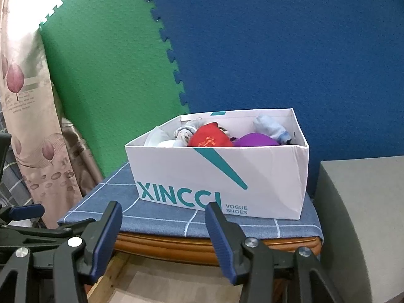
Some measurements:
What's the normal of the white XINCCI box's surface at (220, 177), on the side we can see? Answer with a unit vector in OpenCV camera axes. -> [-0.35, 0.43, -0.83]
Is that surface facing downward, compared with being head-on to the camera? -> Yes
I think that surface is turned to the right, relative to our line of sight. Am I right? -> No
